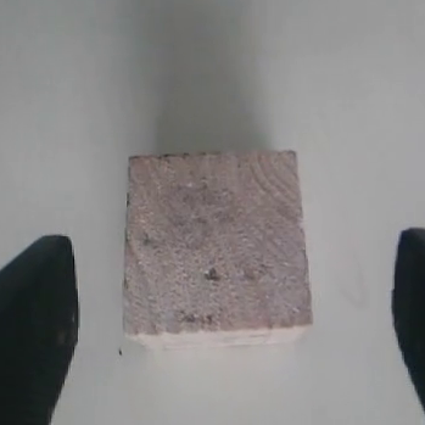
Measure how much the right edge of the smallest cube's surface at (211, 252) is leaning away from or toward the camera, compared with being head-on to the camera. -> 2° toward the camera
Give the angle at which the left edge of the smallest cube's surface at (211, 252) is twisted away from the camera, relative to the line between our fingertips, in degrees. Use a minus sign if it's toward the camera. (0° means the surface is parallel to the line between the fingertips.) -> 2
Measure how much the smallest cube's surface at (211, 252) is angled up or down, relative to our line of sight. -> 13° up
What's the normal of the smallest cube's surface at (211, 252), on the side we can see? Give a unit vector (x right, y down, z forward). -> x=-0.03, y=-0.28, z=-0.96
